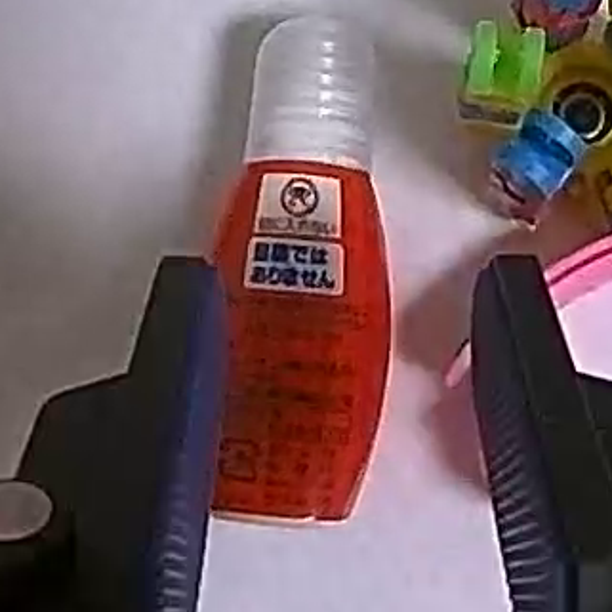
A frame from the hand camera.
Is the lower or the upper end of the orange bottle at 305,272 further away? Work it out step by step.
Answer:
Ends: upper 310,16; lower 300,526
Axis, lower to upper (right, down, forward): [0.02, -0.99, 0.16]
Result: upper
